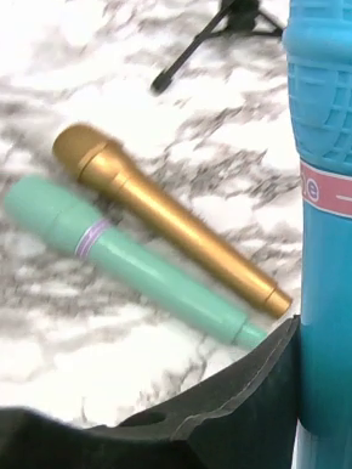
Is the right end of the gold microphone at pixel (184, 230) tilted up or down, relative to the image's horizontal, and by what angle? Down by 39 deg
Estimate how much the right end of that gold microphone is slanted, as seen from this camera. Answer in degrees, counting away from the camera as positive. -10
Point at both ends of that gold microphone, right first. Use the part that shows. (285, 312) and (62, 132)
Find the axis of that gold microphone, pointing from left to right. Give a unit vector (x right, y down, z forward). x=0.75, y=0.64, z=-0.17
